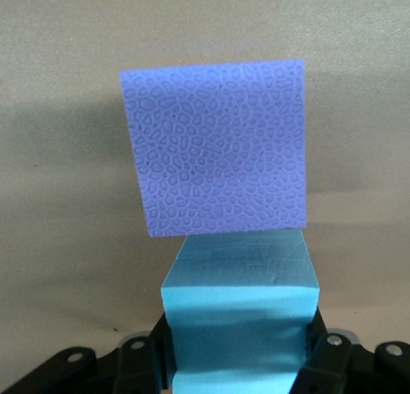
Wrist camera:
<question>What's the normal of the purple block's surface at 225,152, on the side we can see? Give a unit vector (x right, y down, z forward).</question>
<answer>[-0.17, 0.34, -0.92]</answer>
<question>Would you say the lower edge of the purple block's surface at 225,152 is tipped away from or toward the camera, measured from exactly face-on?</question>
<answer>away from the camera</answer>
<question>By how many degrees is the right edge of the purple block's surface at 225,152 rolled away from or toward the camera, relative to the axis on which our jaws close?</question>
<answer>0°</answer>
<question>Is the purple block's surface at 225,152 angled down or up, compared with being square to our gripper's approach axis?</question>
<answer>down</answer>
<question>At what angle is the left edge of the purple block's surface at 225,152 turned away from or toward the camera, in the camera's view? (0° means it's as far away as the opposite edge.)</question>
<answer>away from the camera by 6°</answer>
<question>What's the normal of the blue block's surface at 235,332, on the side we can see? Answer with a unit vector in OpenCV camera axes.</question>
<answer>[-0.14, 0.31, -0.94]</answer>
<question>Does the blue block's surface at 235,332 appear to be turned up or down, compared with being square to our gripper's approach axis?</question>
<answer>down</answer>
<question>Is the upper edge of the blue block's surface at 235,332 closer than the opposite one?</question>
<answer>yes</answer>
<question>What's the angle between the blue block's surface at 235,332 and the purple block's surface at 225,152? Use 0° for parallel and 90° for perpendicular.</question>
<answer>3°</answer>
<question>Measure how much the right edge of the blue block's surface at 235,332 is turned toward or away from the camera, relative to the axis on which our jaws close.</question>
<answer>away from the camera by 2°</answer>
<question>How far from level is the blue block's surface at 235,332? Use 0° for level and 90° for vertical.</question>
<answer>1°</answer>
